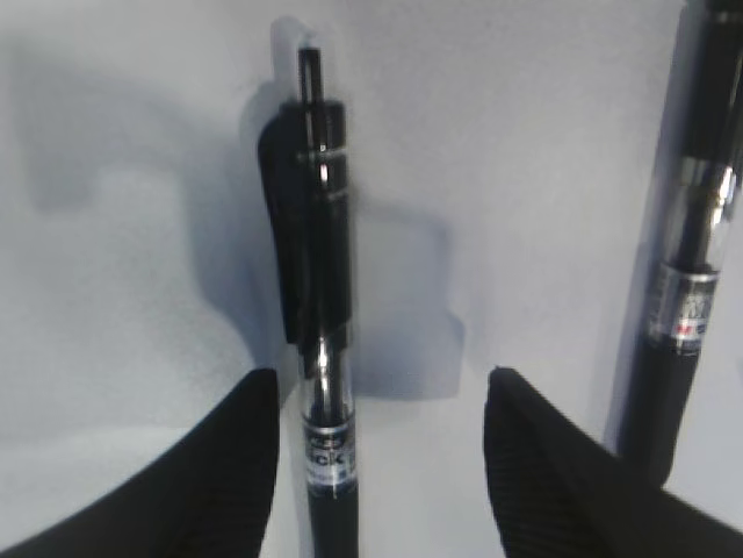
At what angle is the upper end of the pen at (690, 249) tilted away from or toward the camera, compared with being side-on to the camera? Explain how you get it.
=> Ends: upper (737, 1); lower (645, 480)
Axis, lower to upper (right, down, forward): x=-0.02, y=-0.91, z=-0.40
Result: Toward by 22°.
